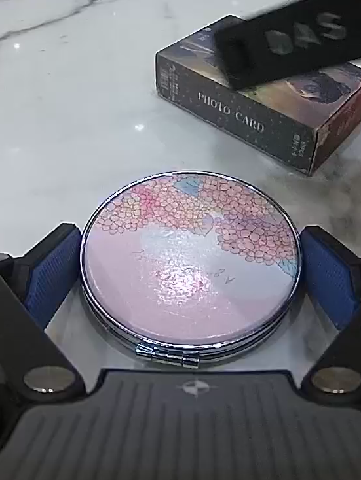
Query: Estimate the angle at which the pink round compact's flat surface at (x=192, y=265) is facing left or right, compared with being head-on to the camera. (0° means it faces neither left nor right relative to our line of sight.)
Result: Left by 2°
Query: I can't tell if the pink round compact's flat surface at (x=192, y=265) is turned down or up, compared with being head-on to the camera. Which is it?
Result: Up
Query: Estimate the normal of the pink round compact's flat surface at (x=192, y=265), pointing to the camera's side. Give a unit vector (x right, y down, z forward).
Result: (-0.05, -0.56, -0.83)
